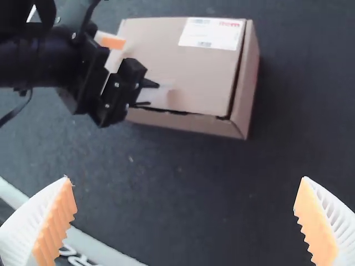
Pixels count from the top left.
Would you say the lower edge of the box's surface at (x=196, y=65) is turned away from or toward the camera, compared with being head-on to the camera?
Toward.
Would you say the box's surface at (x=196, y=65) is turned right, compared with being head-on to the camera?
No.
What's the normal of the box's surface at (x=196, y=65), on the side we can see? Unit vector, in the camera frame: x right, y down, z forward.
x=-0.34, y=-0.25, z=-0.91
